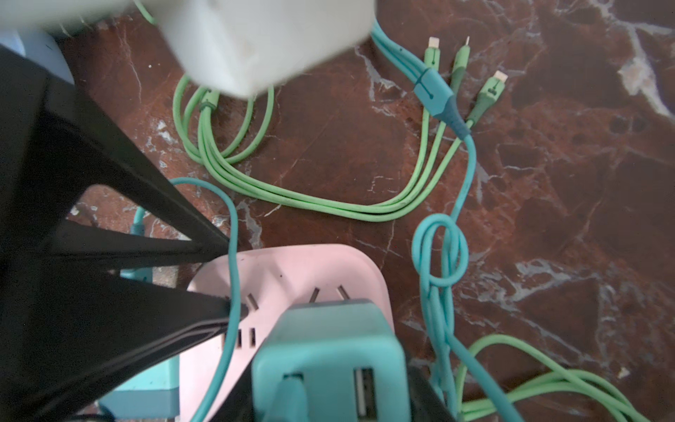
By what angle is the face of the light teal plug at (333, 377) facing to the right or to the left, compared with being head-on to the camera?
1° to the left
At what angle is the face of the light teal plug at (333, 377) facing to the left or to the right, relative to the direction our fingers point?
3° to the left
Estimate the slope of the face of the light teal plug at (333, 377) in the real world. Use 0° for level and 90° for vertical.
2°
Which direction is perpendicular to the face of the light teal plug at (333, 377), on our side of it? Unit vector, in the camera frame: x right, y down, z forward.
(0.01, -0.19, -0.98)
